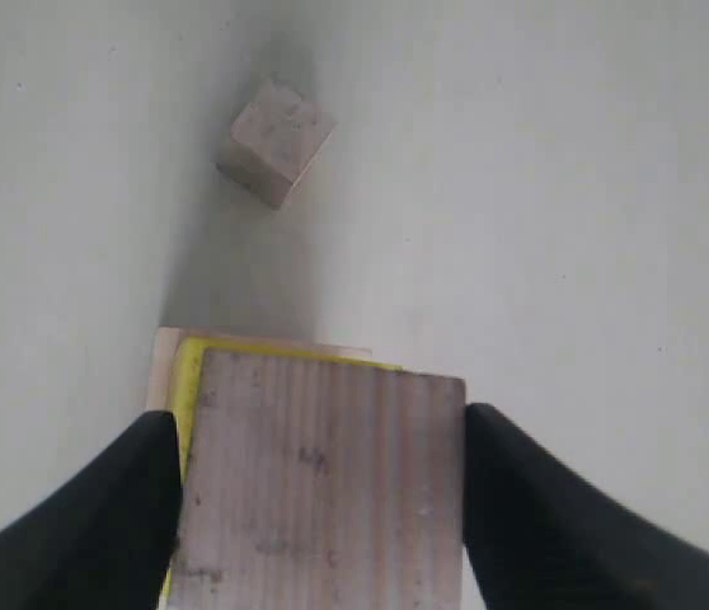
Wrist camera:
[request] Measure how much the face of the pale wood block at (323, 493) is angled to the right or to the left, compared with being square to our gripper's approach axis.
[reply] 3° right
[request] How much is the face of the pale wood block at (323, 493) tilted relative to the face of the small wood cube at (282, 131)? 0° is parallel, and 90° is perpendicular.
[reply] 8°
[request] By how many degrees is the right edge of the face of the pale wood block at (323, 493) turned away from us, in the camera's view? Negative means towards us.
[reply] 5
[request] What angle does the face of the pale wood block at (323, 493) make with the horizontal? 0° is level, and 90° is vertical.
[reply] 10°
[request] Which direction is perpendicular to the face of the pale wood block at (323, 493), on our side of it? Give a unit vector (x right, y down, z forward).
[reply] x=0.14, y=-0.20, z=-0.97
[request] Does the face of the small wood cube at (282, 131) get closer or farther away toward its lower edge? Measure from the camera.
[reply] closer
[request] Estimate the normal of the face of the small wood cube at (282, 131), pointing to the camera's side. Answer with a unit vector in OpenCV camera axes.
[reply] x=0.27, y=-0.15, z=-0.95
